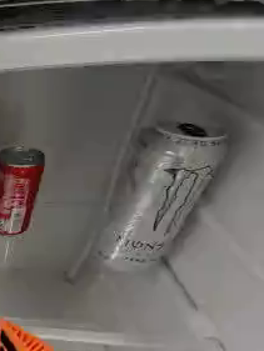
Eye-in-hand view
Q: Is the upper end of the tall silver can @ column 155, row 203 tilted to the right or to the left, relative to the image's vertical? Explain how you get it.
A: Ends: upper column 194, row 124; lower column 118, row 270
Result: to the right
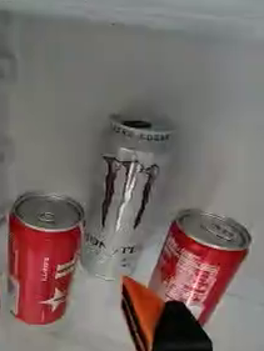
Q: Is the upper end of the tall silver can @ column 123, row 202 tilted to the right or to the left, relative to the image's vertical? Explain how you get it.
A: Ends: upper column 145, row 119; lower column 103, row 278
Result: to the right
